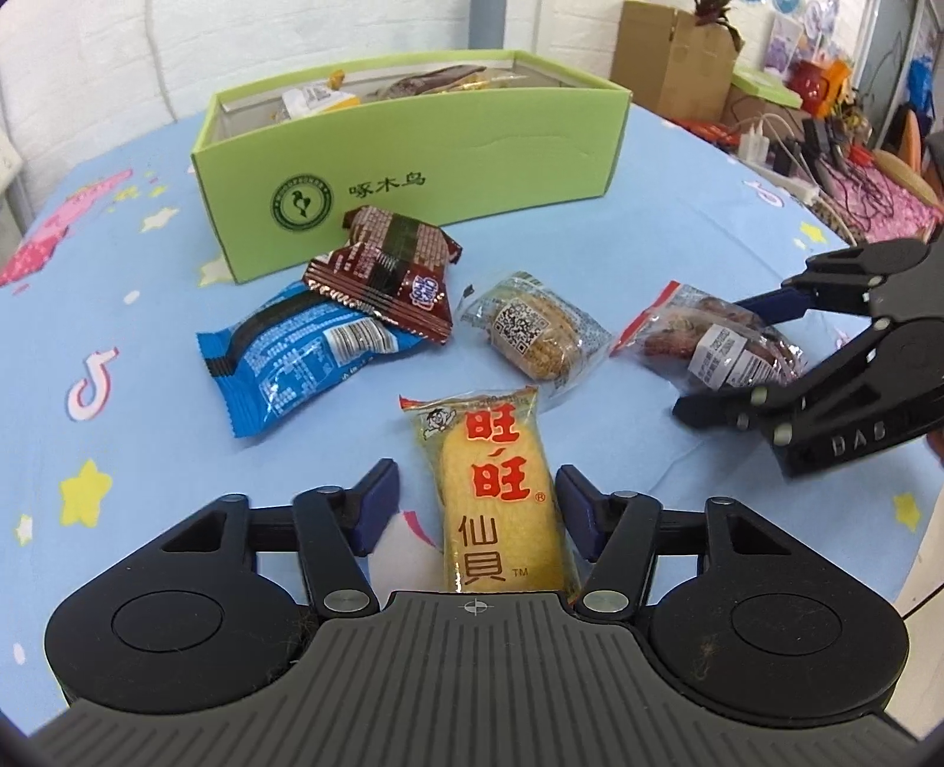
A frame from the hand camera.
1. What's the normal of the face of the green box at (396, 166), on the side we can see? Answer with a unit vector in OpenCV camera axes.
x=0.43, y=0.72, z=-0.54
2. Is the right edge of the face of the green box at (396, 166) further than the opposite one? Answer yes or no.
Yes
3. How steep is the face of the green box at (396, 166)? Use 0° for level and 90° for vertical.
90°
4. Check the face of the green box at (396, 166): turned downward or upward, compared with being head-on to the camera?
Downward
